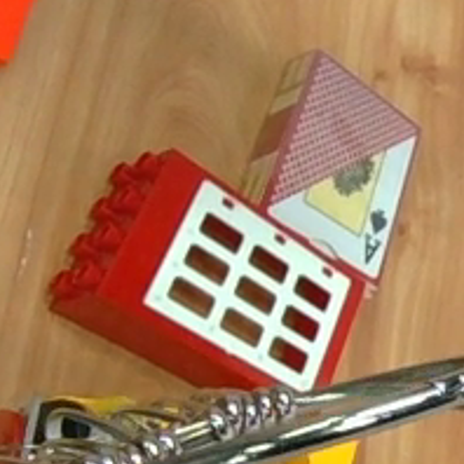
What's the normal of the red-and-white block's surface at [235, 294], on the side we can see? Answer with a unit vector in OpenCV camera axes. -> x=0.55, y=-0.21, z=-0.81
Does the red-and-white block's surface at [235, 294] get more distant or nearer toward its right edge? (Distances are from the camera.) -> more distant
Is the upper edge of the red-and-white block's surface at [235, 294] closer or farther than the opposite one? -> farther
